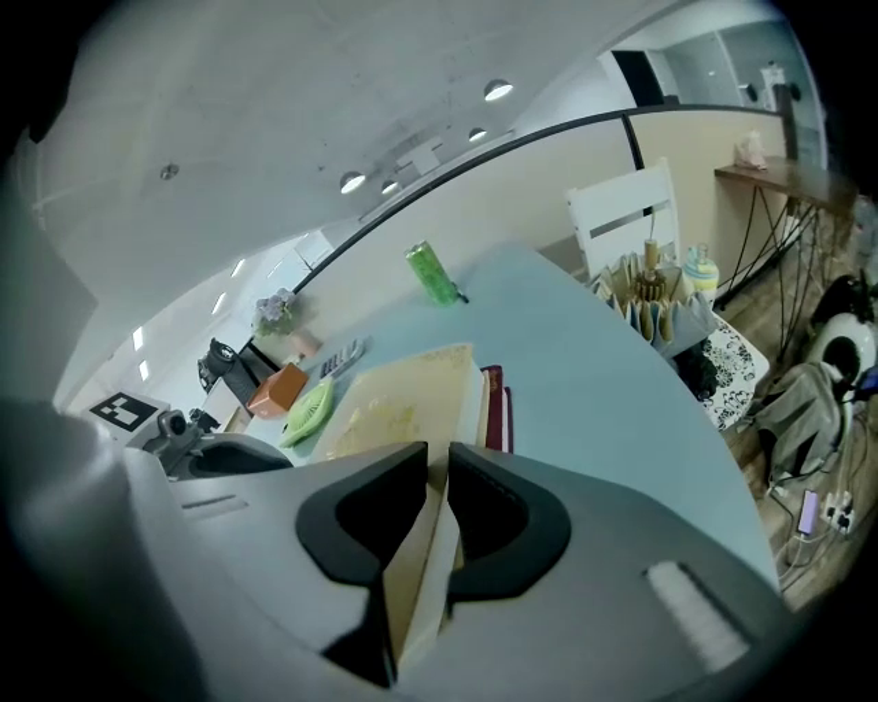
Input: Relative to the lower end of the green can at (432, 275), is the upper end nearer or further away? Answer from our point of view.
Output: nearer
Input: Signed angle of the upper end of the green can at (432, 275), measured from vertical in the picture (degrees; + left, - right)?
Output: 33
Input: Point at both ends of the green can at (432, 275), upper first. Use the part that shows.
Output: (413, 246) and (450, 304)
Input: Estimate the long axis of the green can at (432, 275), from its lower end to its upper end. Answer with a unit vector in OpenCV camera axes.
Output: [-0.52, -0.65, -0.56]
